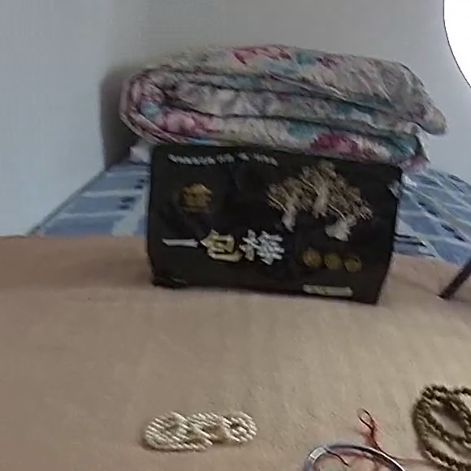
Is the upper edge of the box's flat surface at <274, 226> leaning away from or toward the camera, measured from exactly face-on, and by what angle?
toward by 8 degrees
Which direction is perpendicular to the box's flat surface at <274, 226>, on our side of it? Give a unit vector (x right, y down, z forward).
(-0.02, 0.15, -0.99)
